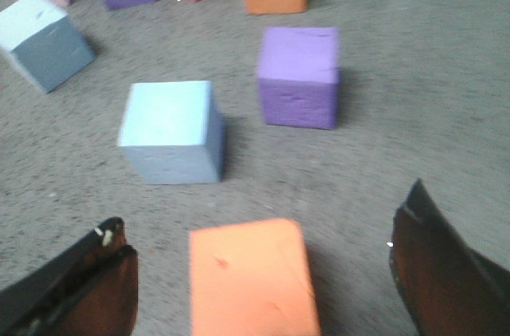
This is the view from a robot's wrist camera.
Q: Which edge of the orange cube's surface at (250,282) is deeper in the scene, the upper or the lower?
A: upper
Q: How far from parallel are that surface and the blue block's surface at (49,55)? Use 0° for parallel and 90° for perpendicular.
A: 88°
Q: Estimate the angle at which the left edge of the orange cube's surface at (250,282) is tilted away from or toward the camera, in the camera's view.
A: 5° away
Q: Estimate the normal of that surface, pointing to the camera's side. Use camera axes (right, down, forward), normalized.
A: x=-0.08, y=-0.50, z=-0.86
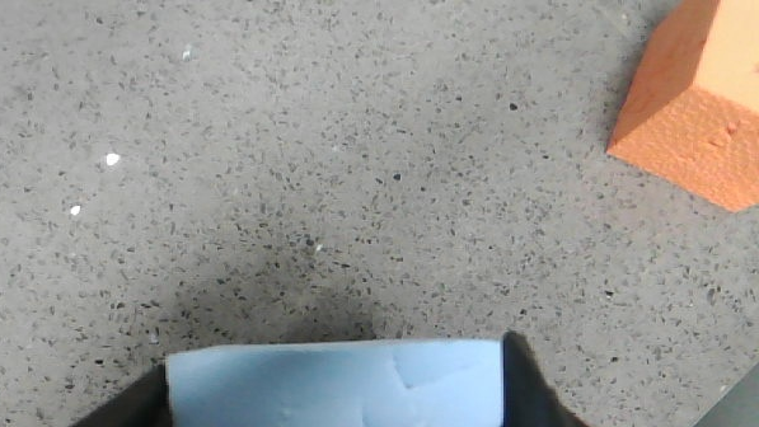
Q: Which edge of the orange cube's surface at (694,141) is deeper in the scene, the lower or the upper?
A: lower
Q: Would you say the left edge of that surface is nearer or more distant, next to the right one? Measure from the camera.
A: more distant
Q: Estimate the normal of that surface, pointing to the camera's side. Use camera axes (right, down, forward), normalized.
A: x=-0.42, y=0.86, z=-0.30
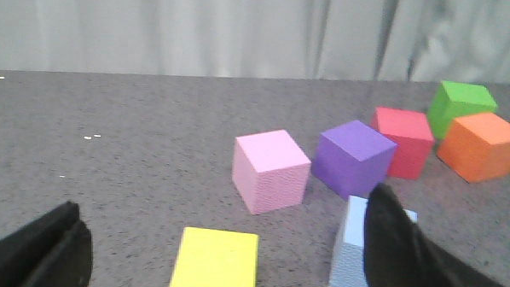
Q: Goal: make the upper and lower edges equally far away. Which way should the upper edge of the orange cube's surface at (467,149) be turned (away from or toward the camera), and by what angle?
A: turn it 12° away from the camera
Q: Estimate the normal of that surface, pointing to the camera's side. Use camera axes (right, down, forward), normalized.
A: x=-0.90, y=0.16, z=-0.40
